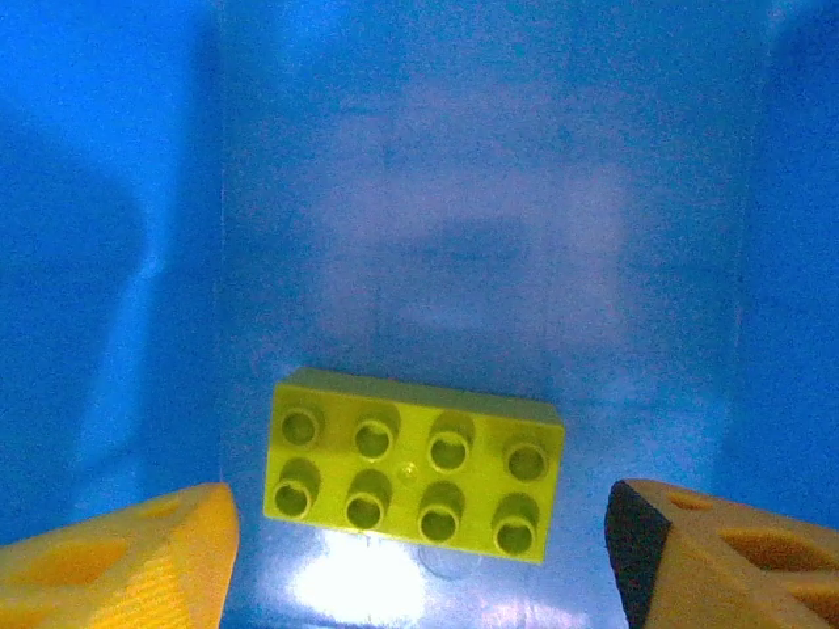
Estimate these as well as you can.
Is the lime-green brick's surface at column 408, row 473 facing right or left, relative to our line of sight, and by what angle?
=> 7 deg left
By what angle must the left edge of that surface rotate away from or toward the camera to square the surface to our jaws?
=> turn it 6 deg toward the camera
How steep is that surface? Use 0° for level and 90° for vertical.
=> 4 deg
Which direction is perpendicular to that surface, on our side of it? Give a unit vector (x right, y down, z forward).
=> x=-0.10, y=0.04, z=-0.99
